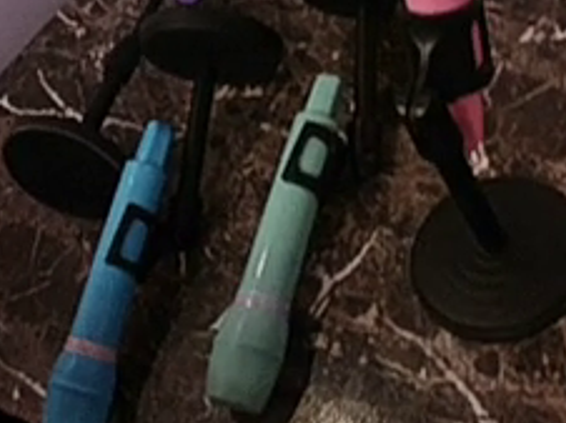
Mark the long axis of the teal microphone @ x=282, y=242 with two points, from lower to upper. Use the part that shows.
x=229, y=408 and x=337, y=77
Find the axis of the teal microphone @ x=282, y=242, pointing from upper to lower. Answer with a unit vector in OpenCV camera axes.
[-0.30, 0.89, -0.34]
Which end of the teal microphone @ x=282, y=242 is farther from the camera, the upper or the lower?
the upper end
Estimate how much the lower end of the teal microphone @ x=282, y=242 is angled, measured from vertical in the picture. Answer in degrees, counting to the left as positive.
18
